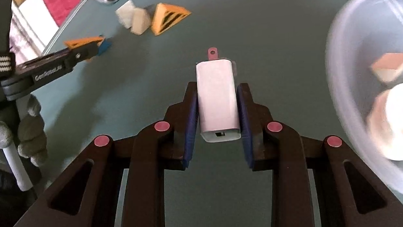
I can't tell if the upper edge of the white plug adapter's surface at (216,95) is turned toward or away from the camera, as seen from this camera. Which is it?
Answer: away
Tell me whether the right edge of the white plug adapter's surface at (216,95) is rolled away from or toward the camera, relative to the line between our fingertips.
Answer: toward
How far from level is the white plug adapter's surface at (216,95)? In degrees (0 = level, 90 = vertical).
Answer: 10 degrees
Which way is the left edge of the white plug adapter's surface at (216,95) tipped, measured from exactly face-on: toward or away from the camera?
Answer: away
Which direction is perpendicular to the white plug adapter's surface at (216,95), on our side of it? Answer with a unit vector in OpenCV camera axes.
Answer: [-0.32, -0.23, -0.92]
